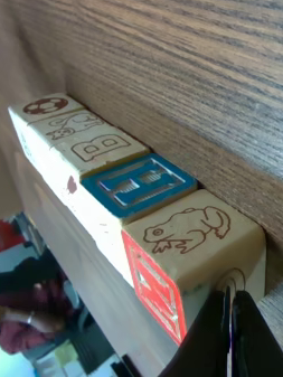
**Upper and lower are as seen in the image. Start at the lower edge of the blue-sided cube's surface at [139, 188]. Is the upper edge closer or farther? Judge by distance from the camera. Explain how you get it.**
Normal (right, down, forward): (-0.17, -0.82, -0.55)
Result: farther

